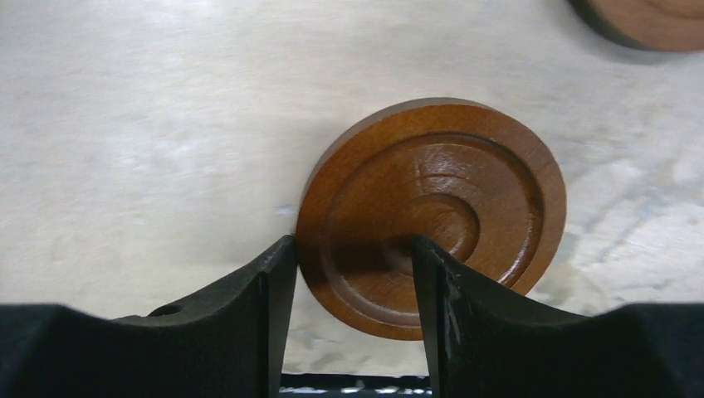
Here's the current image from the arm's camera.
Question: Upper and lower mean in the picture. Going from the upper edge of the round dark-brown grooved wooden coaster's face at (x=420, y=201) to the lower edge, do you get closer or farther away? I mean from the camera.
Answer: Farther away.

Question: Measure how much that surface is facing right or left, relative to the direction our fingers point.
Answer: Right by 4 degrees.

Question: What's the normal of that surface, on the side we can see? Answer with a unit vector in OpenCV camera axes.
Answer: (0.05, 0.44, -0.90)

